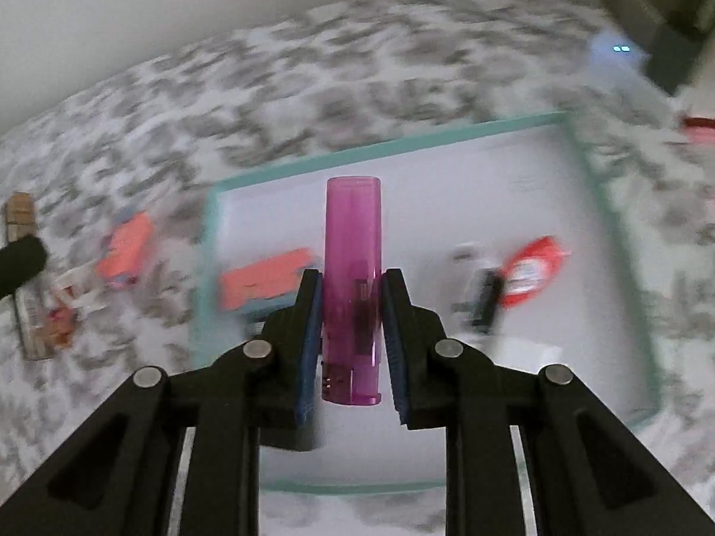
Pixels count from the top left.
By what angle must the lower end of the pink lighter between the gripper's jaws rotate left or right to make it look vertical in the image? Turn it right by 1 deg.
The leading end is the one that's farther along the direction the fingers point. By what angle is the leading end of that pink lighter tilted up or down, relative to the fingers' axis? Up by 59 deg.
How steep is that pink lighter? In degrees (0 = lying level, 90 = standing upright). 15 deg.
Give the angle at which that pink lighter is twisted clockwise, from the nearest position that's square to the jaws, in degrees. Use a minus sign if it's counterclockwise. 1
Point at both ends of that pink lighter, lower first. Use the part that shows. column 348, row 405 and column 352, row 176
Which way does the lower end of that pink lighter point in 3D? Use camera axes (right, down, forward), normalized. [-0.02, 1.00, -0.04]
